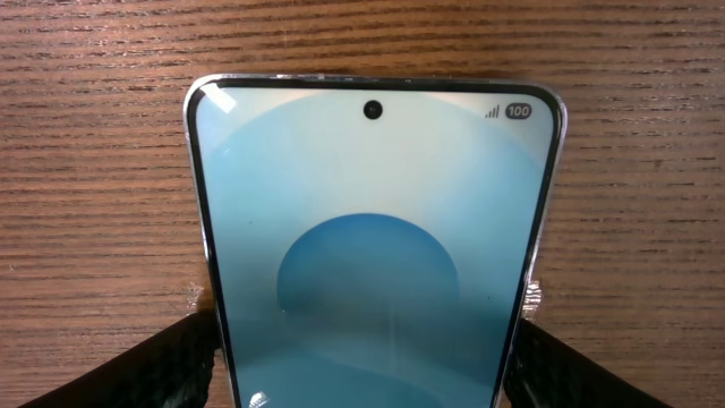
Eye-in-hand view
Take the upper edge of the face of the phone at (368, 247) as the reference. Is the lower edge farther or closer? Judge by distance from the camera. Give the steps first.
Normal (right, down, forward): [-0.02, 0.38, -0.92]
Result: farther
